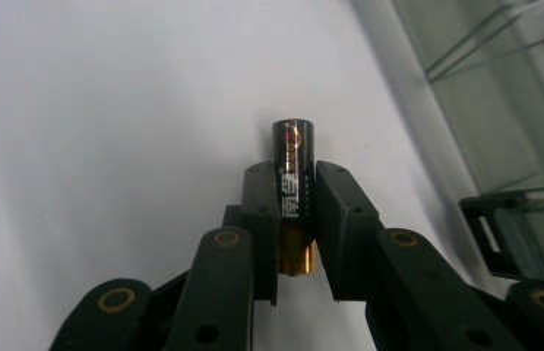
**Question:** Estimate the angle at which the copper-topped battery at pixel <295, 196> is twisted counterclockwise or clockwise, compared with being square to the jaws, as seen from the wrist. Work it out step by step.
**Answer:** Ends: upper <293, 120>; lower <298, 275>
Axis, lower to upper (right, down, forward): x=-0.04, y=-1.00, z=0.00
Fingers: x=-0.03, y=-0.31, z=0.95
Result: 3° counterclockwise

